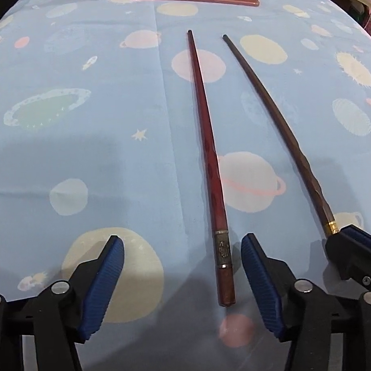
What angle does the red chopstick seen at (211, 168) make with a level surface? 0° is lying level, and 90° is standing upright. 0°.
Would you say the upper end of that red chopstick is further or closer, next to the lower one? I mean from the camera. Further.
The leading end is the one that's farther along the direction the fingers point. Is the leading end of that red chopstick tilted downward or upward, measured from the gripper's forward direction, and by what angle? 47° upward.
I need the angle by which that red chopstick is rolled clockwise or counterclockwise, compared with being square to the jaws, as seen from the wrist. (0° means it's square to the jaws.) 5° counterclockwise.
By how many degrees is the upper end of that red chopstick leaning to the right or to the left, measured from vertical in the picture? 8° to the left.
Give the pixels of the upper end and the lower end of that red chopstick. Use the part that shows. (189, 30) and (227, 307)
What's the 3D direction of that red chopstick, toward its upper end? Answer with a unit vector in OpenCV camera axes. x=-0.07, y=-0.90, z=0.42
